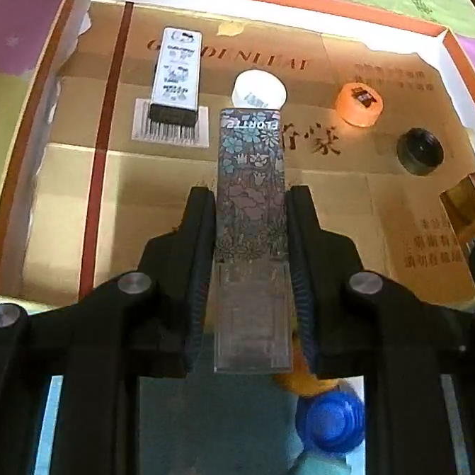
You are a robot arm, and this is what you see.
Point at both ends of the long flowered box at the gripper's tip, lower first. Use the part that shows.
column 251, row 374 and column 253, row 107

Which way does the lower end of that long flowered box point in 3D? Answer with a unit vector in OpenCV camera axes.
[-0.02, 0.96, -0.27]

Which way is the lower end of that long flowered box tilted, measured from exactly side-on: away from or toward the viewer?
toward

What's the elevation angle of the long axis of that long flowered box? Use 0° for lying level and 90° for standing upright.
10°

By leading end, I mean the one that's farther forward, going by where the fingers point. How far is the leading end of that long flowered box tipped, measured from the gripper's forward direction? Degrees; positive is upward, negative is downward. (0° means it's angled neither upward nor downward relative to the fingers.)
39

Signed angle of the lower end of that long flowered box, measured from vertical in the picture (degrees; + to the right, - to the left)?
0

